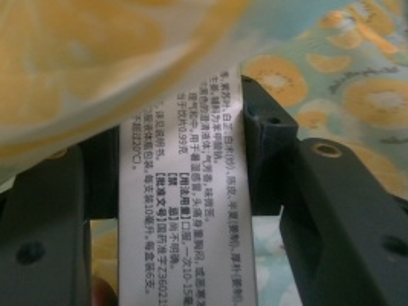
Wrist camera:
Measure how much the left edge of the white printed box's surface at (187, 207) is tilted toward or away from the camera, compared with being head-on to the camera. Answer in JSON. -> {"direction": "toward", "degrees": 6}
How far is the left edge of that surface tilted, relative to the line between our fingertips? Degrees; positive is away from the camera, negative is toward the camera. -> -1
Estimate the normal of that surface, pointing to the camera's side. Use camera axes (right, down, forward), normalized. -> x=0.15, y=-0.19, z=-0.97
